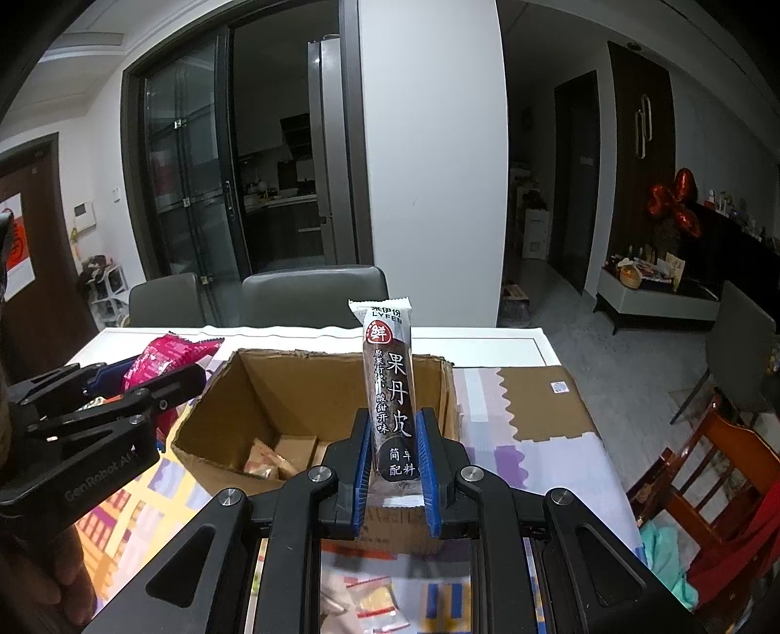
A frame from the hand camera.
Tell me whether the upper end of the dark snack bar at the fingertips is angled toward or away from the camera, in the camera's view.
Away from the camera
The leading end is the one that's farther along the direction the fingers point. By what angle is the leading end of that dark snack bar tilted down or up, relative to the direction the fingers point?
Up by 39 degrees
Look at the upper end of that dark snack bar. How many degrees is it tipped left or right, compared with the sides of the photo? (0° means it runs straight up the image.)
Left by 4 degrees
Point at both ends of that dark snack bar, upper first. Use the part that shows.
column 383, row 299 and column 396, row 481
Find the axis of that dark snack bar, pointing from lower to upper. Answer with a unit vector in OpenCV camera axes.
(-0.06, -0.76, 0.64)
